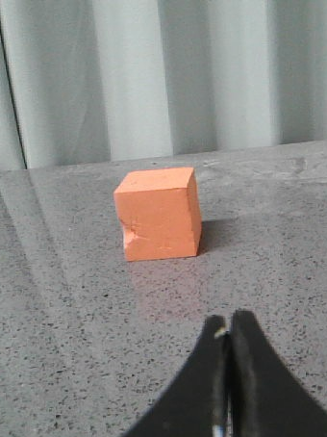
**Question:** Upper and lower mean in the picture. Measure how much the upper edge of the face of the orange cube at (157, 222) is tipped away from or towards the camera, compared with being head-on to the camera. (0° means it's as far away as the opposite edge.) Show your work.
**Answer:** Normal (right, down, forward): x=-0.14, y=0.40, z=-0.91
Result: 24° towards

